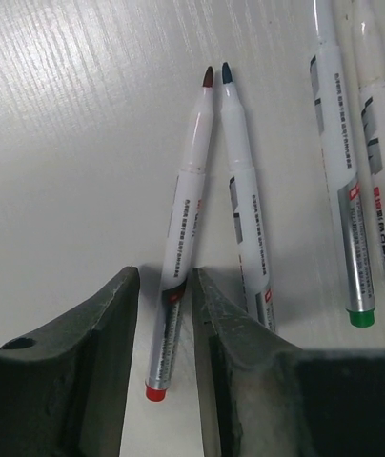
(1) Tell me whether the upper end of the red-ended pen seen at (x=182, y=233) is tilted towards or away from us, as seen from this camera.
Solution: towards
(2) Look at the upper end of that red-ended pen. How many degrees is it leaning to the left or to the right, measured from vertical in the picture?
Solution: right by 9 degrees
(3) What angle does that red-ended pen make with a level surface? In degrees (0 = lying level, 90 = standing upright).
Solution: 1 degree
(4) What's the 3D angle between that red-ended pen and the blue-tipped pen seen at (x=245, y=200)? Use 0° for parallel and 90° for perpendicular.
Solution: 19 degrees
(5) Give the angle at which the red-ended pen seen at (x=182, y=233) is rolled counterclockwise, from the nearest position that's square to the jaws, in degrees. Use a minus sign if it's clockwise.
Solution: -11
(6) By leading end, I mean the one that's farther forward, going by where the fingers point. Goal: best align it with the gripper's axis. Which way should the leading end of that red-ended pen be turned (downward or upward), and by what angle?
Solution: turn it down by 56 degrees
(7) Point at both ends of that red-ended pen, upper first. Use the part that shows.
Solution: (x=210, y=66) and (x=155, y=401)
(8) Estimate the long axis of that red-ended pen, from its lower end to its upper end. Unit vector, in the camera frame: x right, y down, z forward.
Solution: [0.16, -0.95, -0.25]
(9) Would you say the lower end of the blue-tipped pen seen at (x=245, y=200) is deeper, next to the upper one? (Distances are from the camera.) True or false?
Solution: true
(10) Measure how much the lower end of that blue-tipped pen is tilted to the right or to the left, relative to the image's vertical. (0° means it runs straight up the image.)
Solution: right by 8 degrees
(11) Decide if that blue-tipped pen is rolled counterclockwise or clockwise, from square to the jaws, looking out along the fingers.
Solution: CCW
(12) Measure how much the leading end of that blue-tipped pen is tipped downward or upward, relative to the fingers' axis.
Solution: up by 52 degrees
